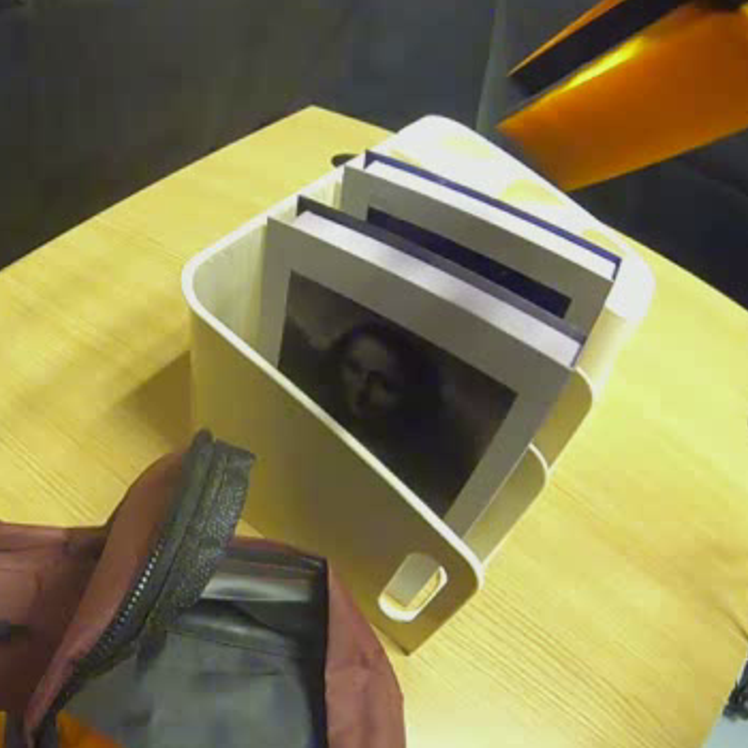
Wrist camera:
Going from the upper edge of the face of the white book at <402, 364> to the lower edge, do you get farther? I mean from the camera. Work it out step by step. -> Normal (right, down, forward): x=-0.54, y=0.46, z=-0.71
Result: yes
